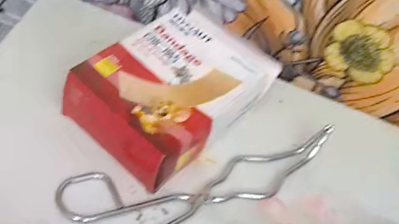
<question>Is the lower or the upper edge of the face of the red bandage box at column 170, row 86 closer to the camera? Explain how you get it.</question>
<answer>Normal (right, down, forward): x=0.28, y=-0.67, z=-0.68
Result: lower</answer>
